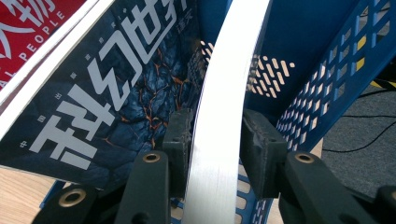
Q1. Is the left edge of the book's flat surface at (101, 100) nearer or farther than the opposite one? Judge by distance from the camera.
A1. Nearer

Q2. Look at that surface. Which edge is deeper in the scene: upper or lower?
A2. Lower

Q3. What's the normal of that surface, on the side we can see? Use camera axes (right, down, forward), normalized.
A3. x=0.92, y=0.23, z=-0.33

